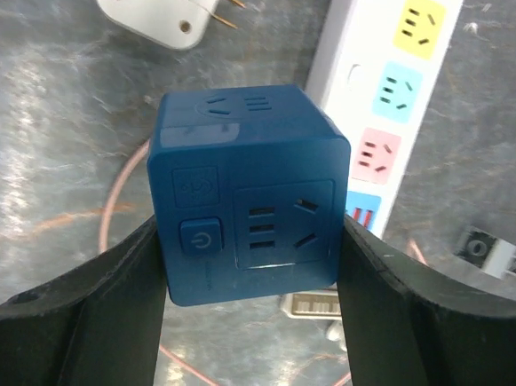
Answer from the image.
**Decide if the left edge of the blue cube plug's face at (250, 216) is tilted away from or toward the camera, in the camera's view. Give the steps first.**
Normal (right, down, forward): x=0.15, y=0.44, z=-0.89
Result: toward the camera

